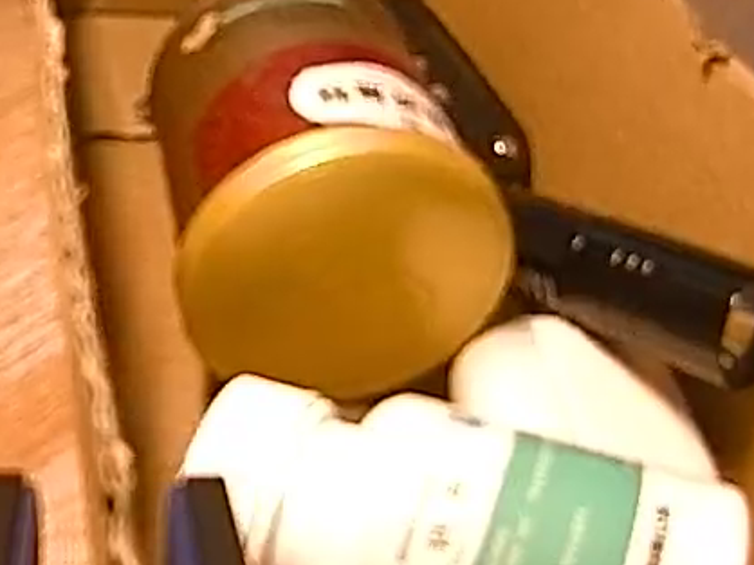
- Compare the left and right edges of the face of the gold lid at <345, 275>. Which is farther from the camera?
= Right
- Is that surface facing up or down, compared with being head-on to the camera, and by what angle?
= 32 degrees down
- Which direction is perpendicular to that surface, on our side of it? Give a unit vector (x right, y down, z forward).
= [0.21, 0.52, -0.83]
